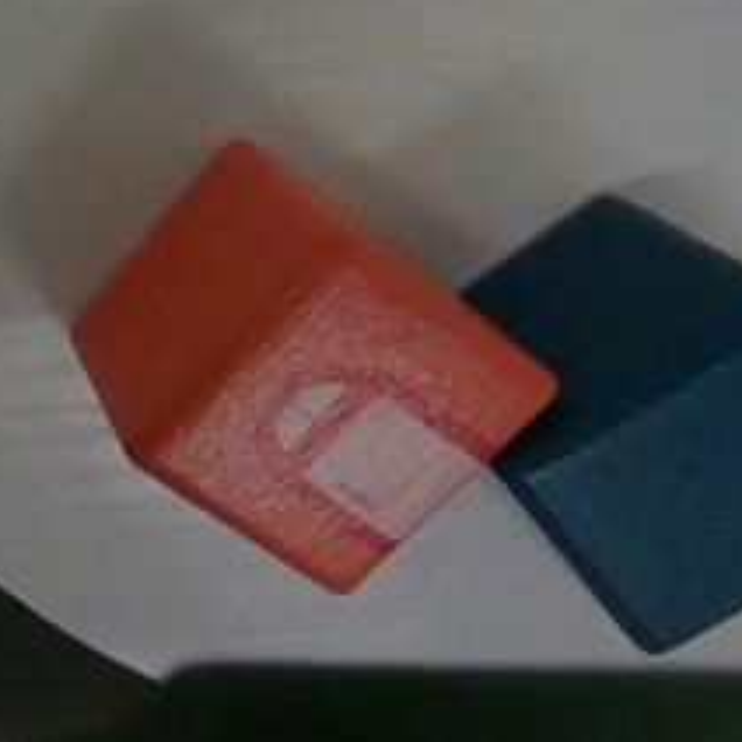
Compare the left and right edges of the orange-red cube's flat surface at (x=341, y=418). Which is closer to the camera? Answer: left
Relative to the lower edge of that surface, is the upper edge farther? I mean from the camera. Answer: no
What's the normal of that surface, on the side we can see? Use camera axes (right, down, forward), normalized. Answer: (0.37, 0.41, -0.83)
